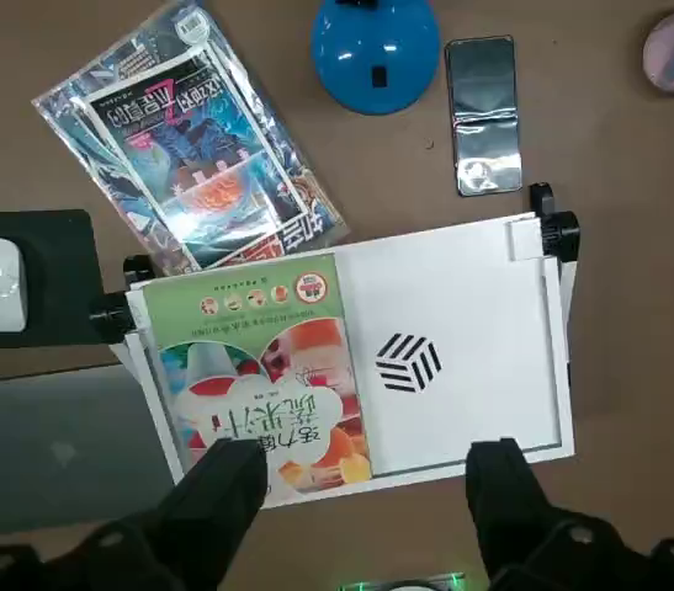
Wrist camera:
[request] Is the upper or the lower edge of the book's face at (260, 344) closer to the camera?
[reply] the upper edge
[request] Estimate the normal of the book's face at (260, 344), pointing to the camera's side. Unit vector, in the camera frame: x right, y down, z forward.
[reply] x=-0.01, y=0.25, z=-0.97
